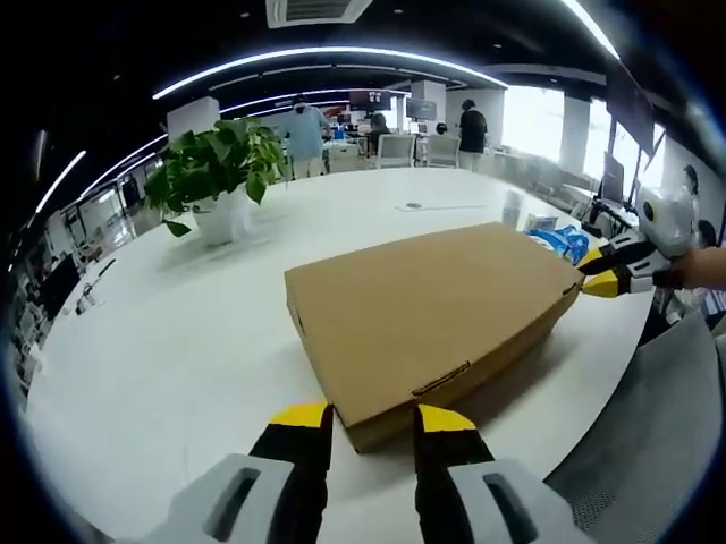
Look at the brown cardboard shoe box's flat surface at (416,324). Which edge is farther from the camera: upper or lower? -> upper
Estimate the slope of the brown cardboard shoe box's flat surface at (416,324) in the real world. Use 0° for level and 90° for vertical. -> 1 degree
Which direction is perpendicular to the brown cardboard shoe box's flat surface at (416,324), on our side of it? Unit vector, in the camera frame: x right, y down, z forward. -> [-0.05, -0.81, -0.58]
